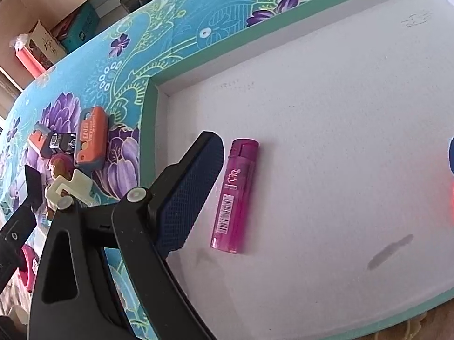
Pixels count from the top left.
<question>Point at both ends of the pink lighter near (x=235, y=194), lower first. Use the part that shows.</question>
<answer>(x=225, y=251) and (x=247, y=138)</answer>
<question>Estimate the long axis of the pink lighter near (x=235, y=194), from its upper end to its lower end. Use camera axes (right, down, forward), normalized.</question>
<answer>x=-0.25, y=0.95, z=-0.18</answer>
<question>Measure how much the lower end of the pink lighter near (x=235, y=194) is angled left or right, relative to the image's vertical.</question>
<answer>Left by 11°</answer>
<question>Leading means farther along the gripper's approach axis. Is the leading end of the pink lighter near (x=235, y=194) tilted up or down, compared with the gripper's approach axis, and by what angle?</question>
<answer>Up by 37°</answer>
